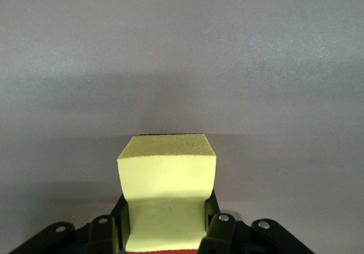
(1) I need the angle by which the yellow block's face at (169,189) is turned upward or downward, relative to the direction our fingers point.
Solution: 2° down
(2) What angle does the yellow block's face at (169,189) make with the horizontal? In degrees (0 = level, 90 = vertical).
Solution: 5°
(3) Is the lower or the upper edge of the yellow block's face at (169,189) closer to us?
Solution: upper
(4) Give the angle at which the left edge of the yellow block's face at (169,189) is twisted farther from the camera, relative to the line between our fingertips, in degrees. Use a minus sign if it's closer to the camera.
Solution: -2
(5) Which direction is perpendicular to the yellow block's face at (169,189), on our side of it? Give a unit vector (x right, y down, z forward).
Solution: (0.03, 0.19, -0.98)
